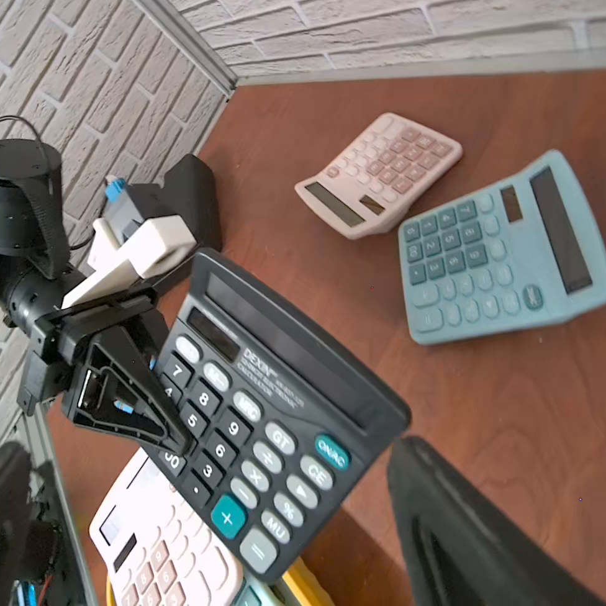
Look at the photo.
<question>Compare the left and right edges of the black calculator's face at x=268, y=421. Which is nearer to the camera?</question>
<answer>the right edge</answer>
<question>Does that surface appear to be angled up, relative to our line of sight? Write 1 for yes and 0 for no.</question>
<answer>0</answer>
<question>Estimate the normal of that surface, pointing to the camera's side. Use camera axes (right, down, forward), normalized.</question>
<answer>x=-0.42, y=0.23, z=-0.88</answer>
